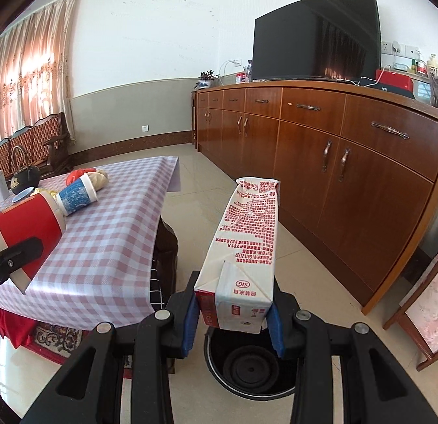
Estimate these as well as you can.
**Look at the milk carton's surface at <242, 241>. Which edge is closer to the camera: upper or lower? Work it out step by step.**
Normal (right, down, forward): x=-0.12, y=-0.84, z=-0.53
Result: the lower edge

